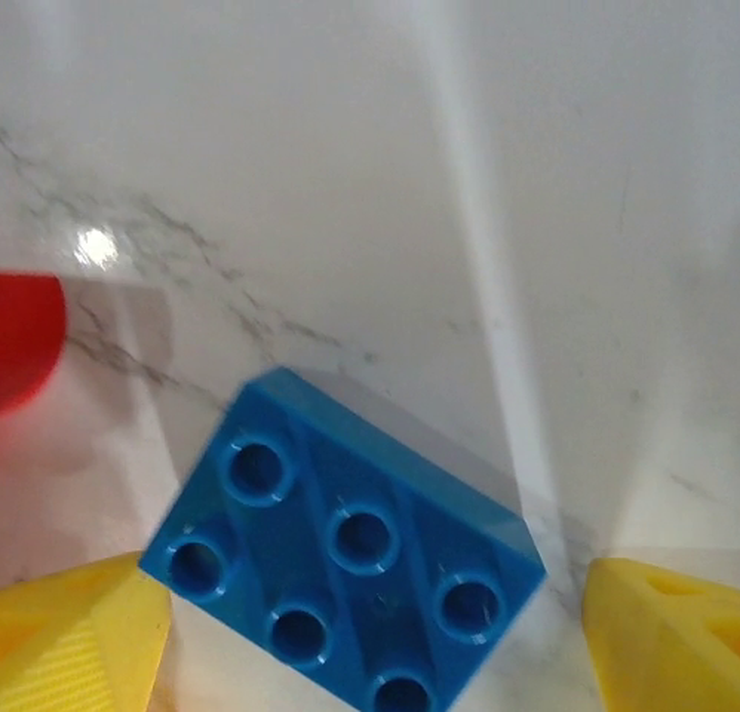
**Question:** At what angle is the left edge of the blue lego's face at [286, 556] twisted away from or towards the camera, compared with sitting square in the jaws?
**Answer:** away by 2 deg

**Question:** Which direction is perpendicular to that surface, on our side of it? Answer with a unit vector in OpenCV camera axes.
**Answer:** (-0.05, 0.03, -1.00)

